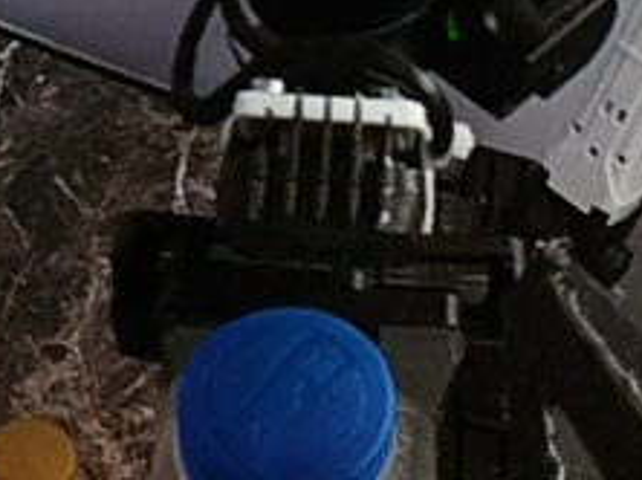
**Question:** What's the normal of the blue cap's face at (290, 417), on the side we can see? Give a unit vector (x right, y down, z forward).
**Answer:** (-0.10, -0.39, -0.91)

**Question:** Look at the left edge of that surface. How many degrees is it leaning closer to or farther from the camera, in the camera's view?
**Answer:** 7 degrees farther from the camera

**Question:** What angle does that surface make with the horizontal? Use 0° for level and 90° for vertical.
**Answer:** 31 degrees

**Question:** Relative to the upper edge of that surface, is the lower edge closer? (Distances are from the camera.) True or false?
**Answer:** true

